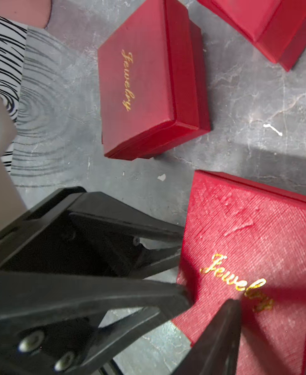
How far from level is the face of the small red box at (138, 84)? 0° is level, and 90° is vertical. 1°
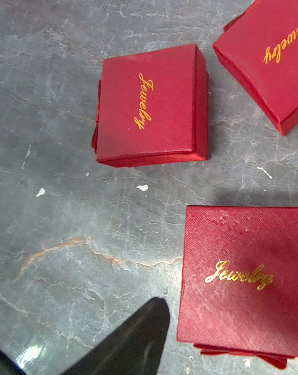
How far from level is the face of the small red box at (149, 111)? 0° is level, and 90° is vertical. 0°
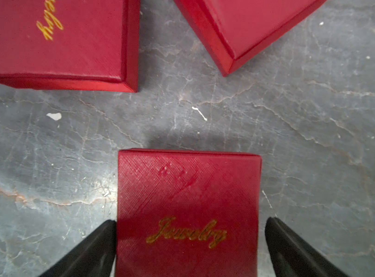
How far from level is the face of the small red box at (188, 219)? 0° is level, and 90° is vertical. 3°
